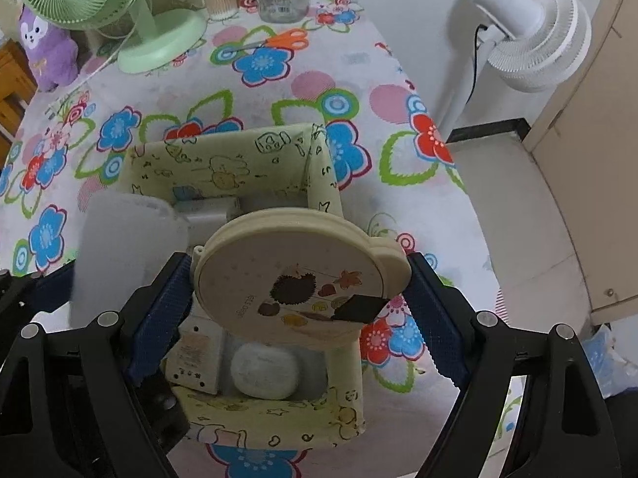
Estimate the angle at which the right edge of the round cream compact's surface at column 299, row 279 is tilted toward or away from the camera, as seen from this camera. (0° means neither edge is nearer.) 0°
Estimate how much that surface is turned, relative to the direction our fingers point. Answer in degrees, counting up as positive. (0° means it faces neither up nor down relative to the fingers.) -12
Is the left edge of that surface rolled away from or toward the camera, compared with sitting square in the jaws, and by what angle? 1° away
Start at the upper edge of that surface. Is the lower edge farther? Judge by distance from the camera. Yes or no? Yes
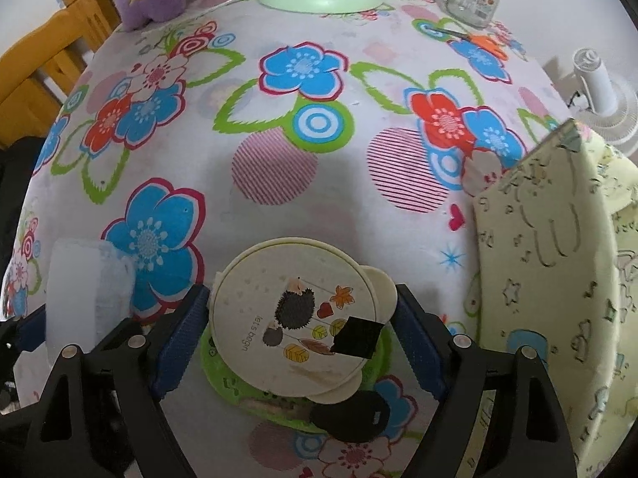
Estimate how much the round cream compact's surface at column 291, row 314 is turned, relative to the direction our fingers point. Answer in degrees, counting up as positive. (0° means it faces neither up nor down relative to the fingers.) 23
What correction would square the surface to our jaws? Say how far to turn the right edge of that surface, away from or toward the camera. Turn it 3° away from the camera
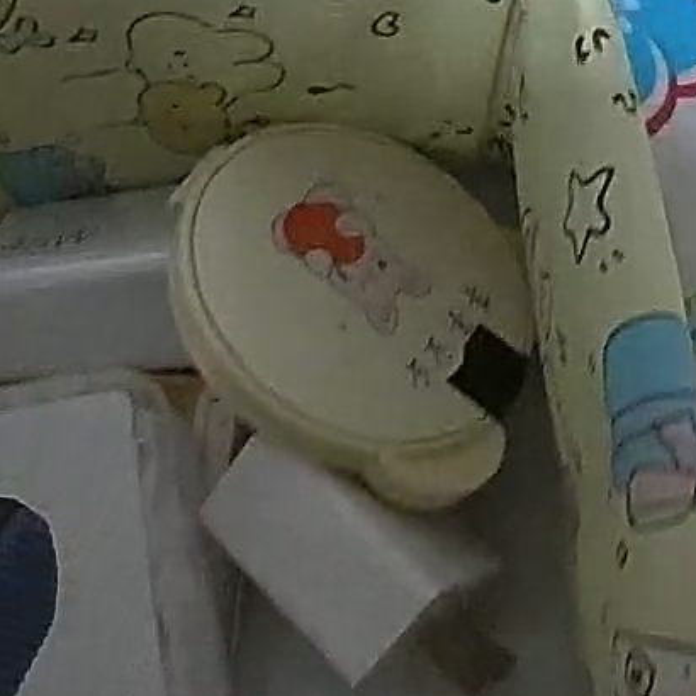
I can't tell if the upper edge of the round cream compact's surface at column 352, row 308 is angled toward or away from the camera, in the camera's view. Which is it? Away
